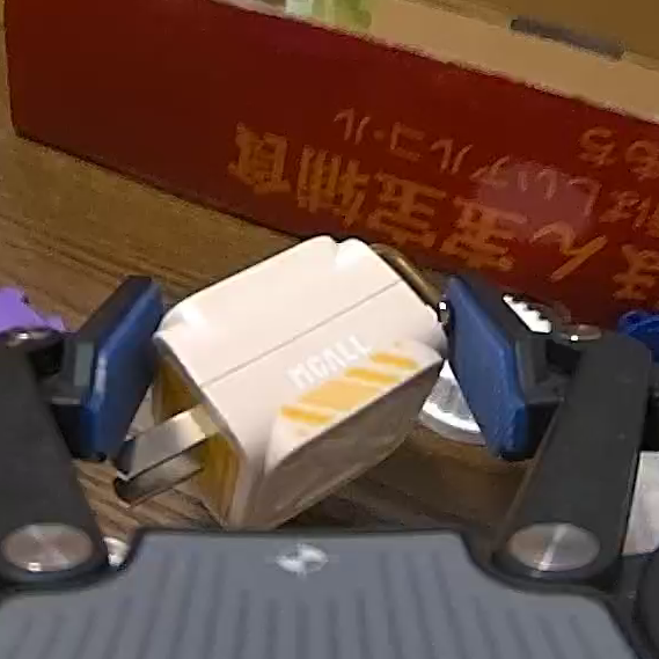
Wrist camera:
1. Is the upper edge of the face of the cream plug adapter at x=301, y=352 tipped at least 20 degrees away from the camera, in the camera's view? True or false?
True.
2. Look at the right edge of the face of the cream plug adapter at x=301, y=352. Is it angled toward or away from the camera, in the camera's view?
Away.
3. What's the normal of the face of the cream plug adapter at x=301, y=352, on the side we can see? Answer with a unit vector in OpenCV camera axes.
(0.22, -0.57, -0.79)
